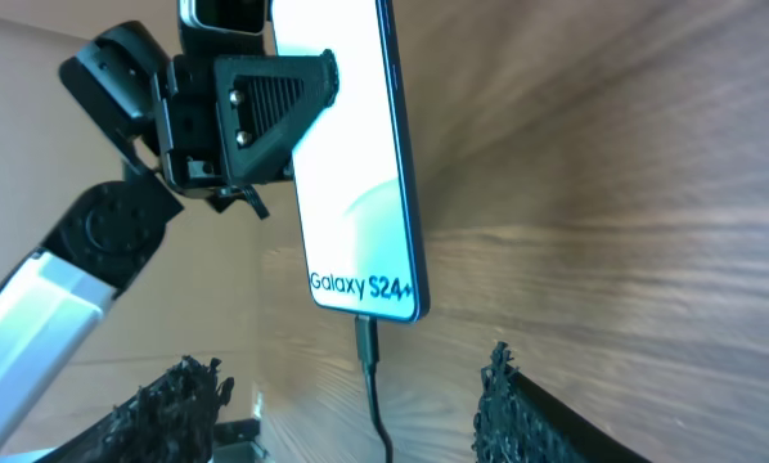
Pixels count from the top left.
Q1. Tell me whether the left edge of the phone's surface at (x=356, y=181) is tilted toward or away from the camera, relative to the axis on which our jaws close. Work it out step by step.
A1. Normal (right, down, forward): x=-0.70, y=0.14, z=-0.70
Line between the fingertips: x=1.00, y=0.01, z=0.07
Result: away from the camera

